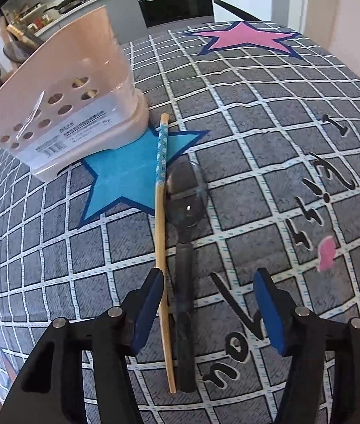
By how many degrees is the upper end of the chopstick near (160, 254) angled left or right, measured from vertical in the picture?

2 deg left

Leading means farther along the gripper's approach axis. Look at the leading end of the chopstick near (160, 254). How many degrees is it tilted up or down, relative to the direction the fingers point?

58 deg up

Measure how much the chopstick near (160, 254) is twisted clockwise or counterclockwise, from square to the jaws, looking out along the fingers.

5 deg counterclockwise

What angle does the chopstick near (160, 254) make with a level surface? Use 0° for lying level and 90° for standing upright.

1 deg

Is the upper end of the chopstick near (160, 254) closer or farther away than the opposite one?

farther away

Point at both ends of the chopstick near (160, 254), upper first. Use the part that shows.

(164, 113) and (173, 393)

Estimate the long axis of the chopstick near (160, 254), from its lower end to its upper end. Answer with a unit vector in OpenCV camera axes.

(-0.03, -0.93, 0.36)

